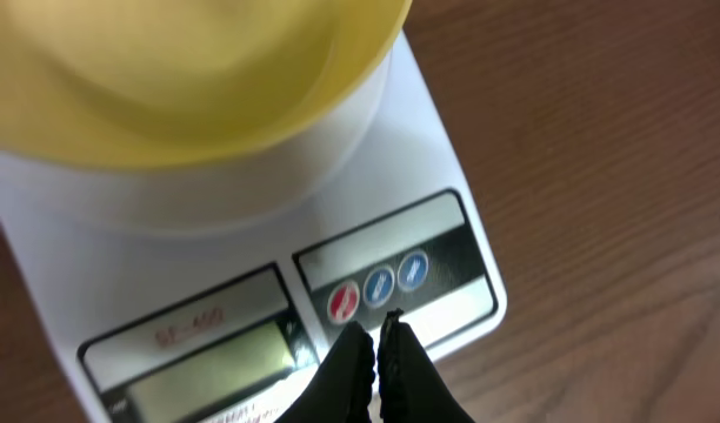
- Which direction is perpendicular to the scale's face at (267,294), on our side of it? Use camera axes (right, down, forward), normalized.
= x=0.19, y=0.01, z=-0.98
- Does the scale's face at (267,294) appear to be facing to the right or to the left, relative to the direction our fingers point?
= To the right.
